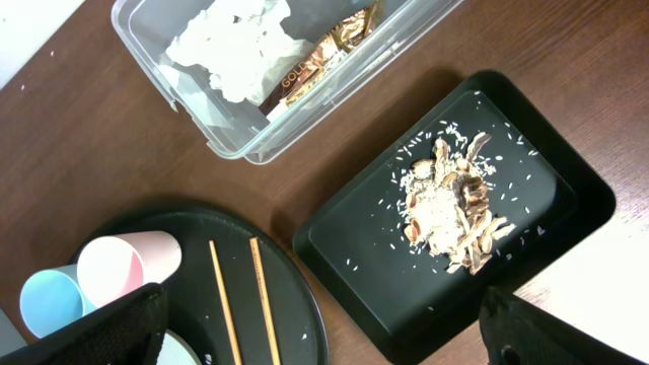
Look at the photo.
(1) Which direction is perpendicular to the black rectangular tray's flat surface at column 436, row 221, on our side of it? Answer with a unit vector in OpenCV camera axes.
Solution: (-0.14, 0.04, -0.99)
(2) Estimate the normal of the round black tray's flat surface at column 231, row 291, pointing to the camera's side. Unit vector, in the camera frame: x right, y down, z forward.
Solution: (-0.15, 0.06, -0.99)
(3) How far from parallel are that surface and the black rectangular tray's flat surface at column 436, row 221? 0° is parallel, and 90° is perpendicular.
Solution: 1 deg
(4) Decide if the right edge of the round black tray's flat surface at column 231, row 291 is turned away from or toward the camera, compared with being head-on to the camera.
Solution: toward the camera
